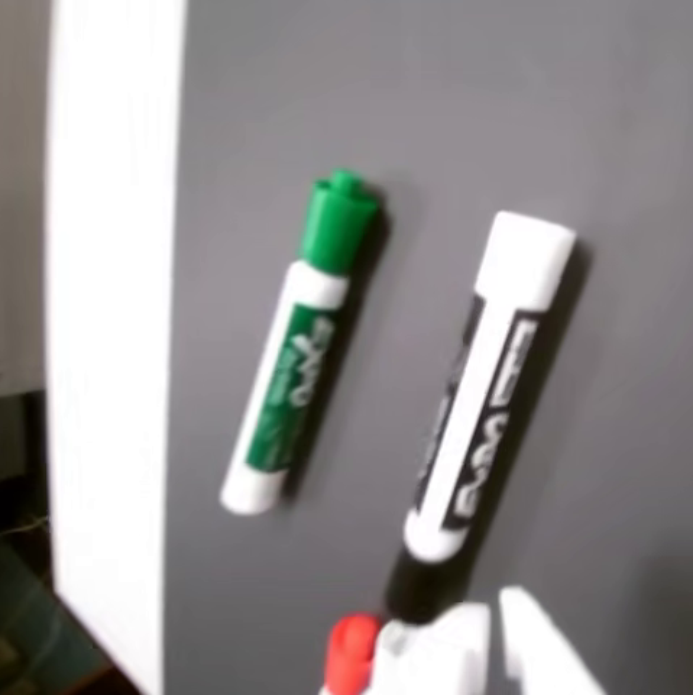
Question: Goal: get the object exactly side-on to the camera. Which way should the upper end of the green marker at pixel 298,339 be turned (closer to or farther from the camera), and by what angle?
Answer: turn it 28 degrees farther from the camera

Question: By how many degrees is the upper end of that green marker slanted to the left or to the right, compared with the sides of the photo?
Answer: 17 degrees right

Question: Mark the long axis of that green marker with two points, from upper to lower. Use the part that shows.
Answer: 350,172 and 243,514

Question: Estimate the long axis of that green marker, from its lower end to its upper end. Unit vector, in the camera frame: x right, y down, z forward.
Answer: [0.30, -0.86, -0.41]

